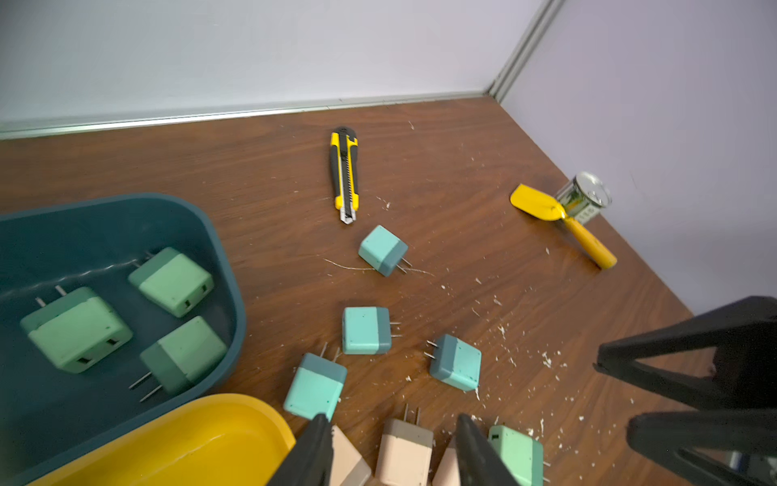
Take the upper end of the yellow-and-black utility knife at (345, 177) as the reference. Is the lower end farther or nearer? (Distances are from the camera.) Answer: Nearer.
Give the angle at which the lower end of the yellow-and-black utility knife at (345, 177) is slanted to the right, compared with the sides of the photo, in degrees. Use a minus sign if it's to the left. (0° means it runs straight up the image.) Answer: 3
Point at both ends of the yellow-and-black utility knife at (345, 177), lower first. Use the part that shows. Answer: (347, 223) and (342, 126)
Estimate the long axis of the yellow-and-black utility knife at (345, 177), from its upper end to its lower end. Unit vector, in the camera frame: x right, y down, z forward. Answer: x=0.12, y=0.87, z=-0.48
